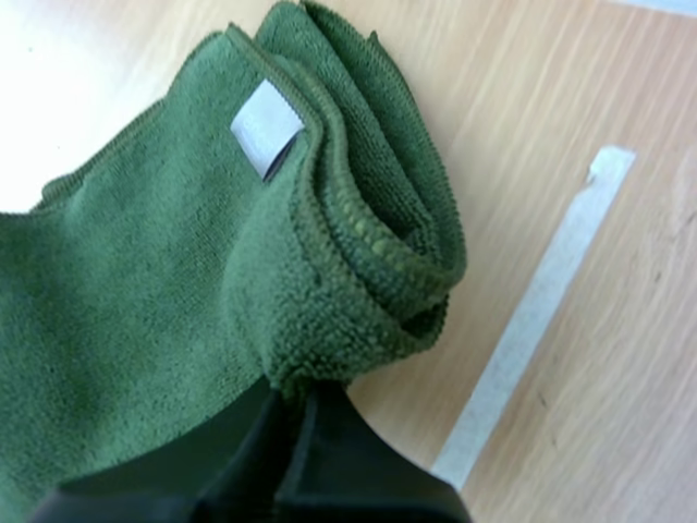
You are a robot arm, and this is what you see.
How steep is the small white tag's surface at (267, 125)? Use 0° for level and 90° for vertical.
20 degrees
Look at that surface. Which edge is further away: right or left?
left
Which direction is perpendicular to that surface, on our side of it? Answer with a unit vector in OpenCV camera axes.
[-0.58, -0.01, -0.81]
